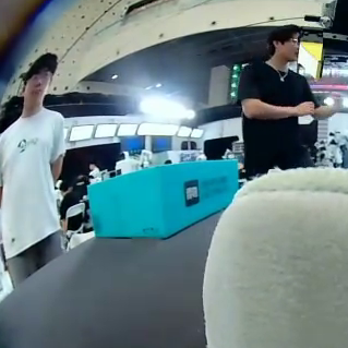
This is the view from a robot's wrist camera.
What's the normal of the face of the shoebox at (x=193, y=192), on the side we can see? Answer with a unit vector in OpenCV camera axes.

x=0.75, y=-0.08, z=-0.65

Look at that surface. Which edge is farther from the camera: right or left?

the right edge

